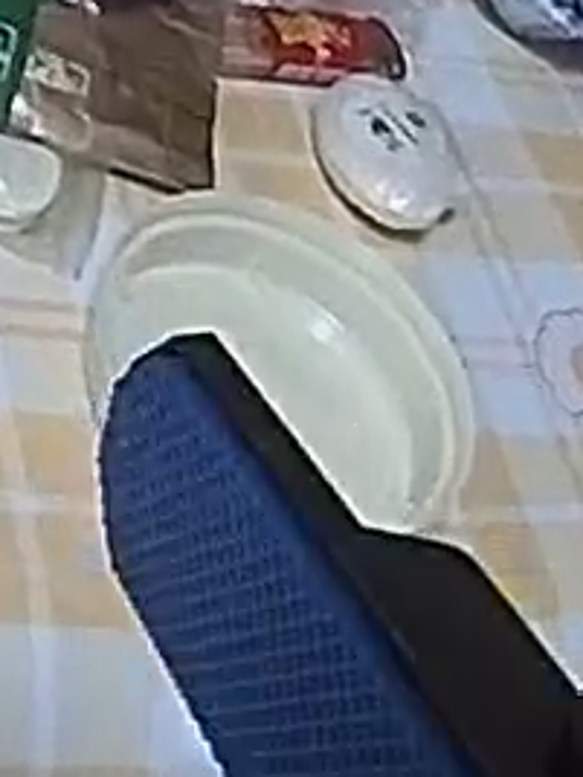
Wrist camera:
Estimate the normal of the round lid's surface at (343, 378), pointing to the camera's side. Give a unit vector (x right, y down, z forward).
[0.47, -0.60, -0.65]

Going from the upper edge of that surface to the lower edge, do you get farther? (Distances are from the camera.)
no

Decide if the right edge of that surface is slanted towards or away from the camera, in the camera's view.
away from the camera

